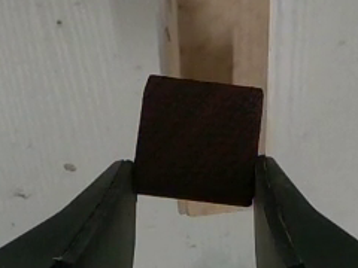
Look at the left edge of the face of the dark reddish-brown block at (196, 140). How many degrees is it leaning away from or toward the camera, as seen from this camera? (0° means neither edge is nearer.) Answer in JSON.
{"direction": "none", "degrees": 0}

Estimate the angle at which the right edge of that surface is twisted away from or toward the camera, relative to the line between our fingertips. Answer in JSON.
{"direction": "away", "degrees": 2}

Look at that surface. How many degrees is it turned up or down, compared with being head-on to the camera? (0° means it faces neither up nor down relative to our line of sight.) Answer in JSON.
{"direction": "up", "degrees": 1}

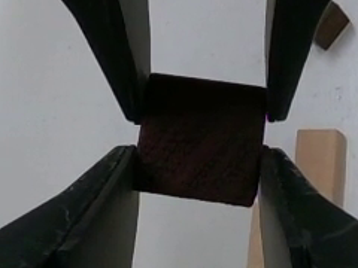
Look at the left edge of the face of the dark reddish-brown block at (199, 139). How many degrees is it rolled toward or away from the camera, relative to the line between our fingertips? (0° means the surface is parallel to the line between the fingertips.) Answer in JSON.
{"direction": "away", "degrees": 1}

